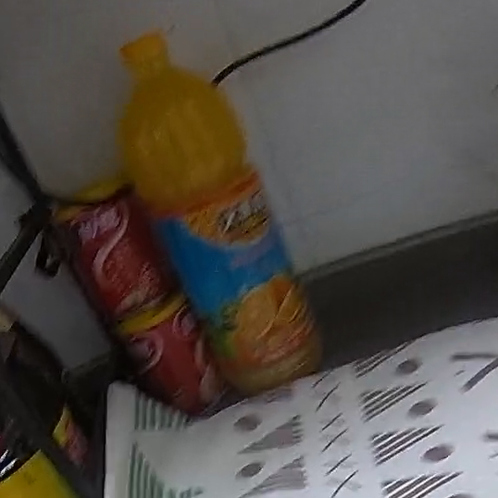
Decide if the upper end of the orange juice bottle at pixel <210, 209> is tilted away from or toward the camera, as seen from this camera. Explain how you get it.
Ends: upper <137, 38>; lower <287, 383>
Axis, lower to upper (right, down, forward): [-0.38, -0.89, -0.26]
Result: Toward.
